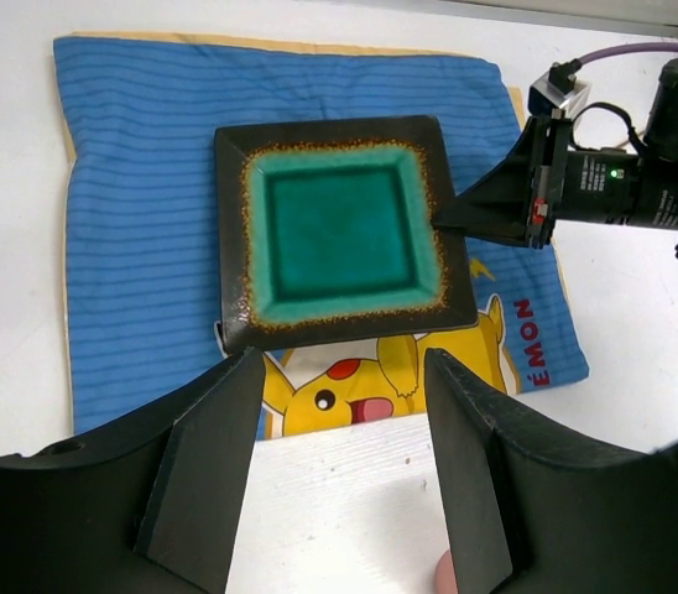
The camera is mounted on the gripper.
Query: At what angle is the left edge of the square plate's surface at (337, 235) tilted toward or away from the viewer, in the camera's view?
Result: toward by 3 degrees
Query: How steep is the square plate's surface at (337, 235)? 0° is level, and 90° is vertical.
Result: 13 degrees
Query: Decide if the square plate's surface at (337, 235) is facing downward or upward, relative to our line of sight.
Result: up
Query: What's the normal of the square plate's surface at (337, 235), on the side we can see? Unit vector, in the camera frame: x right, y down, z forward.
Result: x=0.06, y=-0.26, z=-0.96
